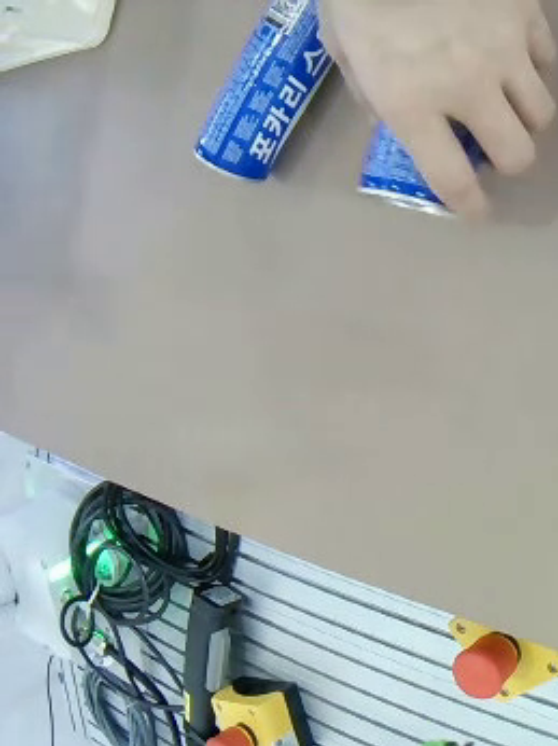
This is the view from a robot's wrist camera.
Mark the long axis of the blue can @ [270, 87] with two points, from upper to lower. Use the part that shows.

[319, 3] and [227, 173]

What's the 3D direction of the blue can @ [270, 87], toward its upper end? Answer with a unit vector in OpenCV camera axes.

[0.36, -0.79, -0.50]

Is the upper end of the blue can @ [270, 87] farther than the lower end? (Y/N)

N

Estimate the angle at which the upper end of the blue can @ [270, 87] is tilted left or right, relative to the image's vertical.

right by 28°

